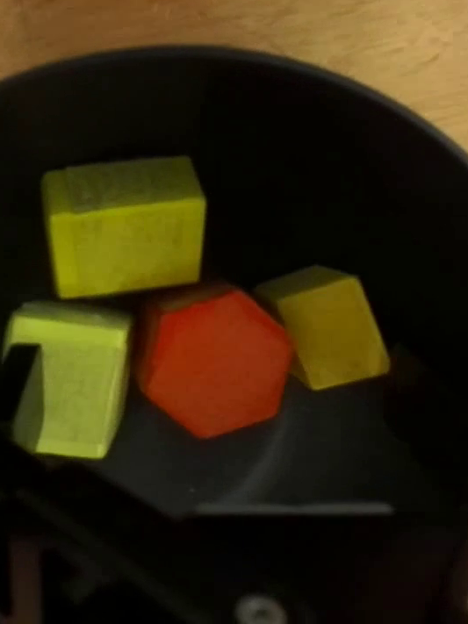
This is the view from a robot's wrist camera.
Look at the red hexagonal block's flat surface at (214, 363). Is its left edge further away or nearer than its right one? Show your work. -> Normal (right, down, forward): (0.33, 0.29, -0.90)
Result: Nearer
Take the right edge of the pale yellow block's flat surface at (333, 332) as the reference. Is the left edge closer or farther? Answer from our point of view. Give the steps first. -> Normal (right, down, forward): (0.11, 0.10, -0.99)
Result: Closer
